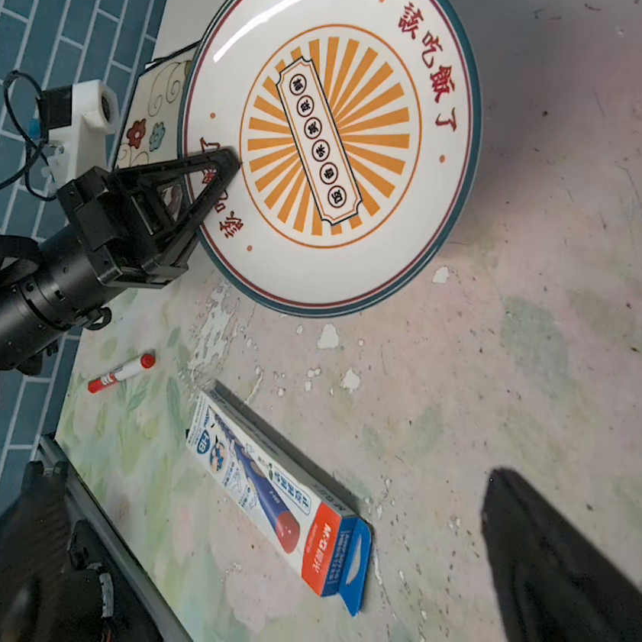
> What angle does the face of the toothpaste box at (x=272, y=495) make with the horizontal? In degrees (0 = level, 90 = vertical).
1 deg
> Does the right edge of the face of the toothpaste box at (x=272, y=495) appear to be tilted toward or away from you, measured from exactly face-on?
Toward me
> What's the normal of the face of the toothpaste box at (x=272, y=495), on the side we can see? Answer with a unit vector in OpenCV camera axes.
[-0.69, -0.14, -0.71]
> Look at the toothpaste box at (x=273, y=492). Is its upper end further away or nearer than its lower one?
Further away
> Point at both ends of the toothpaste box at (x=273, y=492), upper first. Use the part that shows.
(x=188, y=407) and (x=371, y=590)
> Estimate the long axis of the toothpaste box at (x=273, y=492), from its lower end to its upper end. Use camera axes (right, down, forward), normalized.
[-0.66, -0.30, 0.69]
